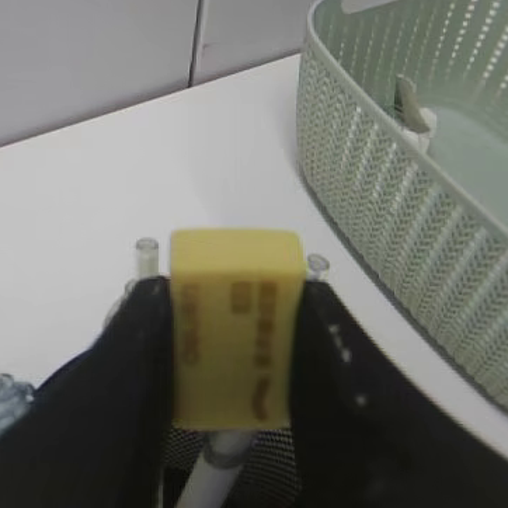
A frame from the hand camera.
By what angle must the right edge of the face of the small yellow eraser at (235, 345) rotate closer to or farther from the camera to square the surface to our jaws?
turn it 2° closer to the camera
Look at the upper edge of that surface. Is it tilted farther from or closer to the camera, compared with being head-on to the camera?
closer
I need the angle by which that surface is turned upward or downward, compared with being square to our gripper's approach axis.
1° down
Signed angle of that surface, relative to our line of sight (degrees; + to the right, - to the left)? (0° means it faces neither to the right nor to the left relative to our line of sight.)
4
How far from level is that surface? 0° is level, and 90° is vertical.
67°
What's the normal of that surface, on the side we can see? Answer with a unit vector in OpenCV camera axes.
[0.08, 0.52, -0.85]
